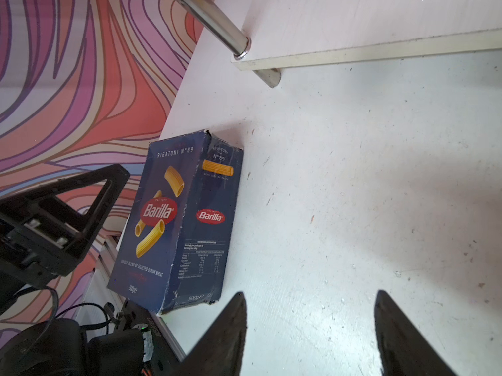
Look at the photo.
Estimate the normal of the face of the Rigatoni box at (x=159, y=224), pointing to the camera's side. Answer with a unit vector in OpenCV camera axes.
[-0.69, -0.28, -0.67]
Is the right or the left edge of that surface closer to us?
The right edge
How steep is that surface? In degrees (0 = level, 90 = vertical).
2 degrees
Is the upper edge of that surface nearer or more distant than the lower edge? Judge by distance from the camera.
More distant
